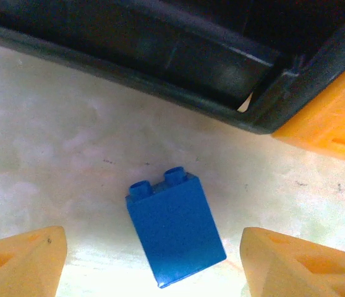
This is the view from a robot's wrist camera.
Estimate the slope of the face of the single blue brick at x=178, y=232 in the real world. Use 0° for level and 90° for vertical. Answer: 1°.
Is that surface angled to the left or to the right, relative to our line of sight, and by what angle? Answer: Right by 14°.
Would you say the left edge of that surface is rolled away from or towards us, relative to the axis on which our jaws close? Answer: Towards.
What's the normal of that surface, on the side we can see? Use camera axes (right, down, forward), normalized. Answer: [0.21, 0.05, -0.98]
